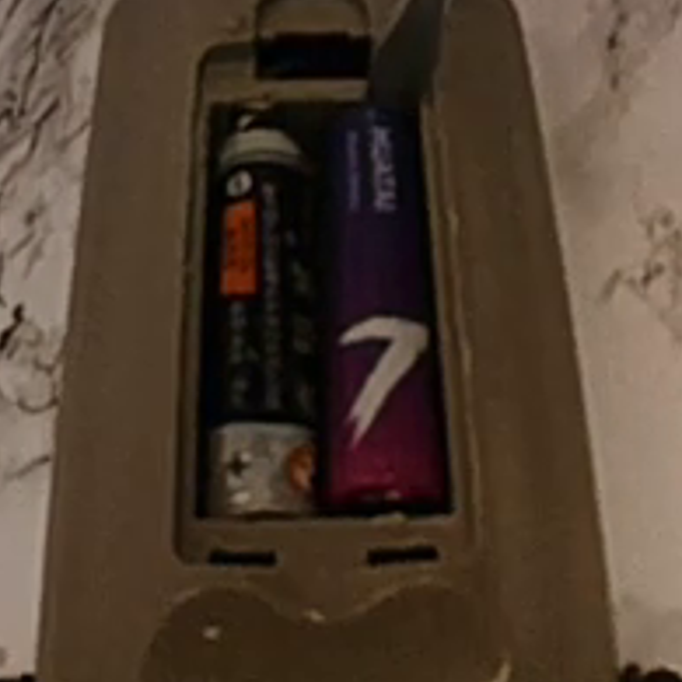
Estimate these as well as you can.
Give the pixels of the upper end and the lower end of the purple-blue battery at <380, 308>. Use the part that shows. <371, 106> and <388, 511>
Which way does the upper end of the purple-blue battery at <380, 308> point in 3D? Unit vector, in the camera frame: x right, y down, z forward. [-0.02, -0.88, 0.48]
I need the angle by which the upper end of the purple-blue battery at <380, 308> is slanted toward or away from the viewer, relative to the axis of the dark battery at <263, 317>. 0 degrees
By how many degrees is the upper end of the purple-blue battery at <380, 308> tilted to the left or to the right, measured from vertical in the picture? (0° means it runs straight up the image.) 2 degrees left
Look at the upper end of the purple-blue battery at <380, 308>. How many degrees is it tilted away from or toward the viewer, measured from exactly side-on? 31 degrees away
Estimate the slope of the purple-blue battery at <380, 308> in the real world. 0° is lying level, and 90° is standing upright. 3 degrees
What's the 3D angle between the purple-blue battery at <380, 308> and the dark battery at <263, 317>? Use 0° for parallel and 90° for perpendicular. 1 degree
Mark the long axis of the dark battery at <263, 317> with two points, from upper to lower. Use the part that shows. <265, 117> and <263, 517>
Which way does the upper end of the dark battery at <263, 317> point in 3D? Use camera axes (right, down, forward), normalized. [-0.03, -0.88, 0.48]
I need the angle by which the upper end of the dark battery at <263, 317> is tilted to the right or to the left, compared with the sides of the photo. 0 degrees
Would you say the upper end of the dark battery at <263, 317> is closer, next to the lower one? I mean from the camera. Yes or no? no
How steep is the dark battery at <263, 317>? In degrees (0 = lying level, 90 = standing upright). 3 degrees
